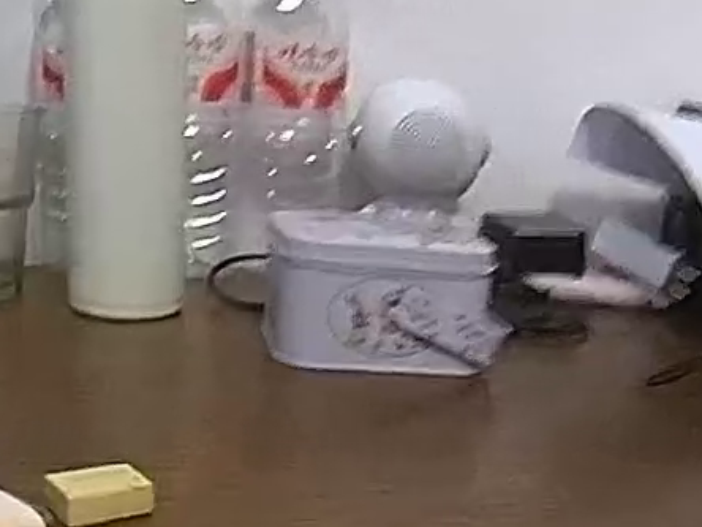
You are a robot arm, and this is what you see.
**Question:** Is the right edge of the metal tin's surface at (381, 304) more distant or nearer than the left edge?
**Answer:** More distant

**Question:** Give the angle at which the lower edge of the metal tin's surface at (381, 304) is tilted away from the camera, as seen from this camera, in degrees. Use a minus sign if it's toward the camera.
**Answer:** 11

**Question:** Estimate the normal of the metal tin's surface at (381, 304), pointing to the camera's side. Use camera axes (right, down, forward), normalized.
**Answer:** [0.17, 0.16, -0.97]

